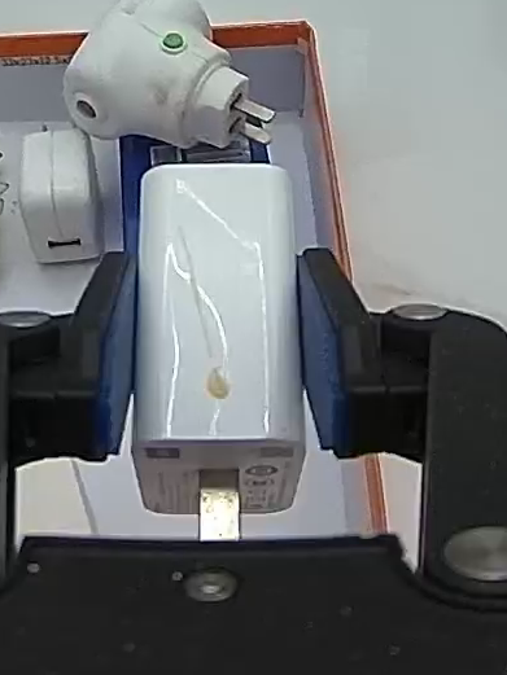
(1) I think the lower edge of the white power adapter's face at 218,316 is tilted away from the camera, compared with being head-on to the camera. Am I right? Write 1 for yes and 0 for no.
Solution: 0
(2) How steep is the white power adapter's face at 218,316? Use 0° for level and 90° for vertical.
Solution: 5 degrees
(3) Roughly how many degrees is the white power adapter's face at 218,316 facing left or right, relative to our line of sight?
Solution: right by 2 degrees
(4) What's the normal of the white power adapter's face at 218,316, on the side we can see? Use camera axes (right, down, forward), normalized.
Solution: x=0.06, y=-0.57, z=-0.82
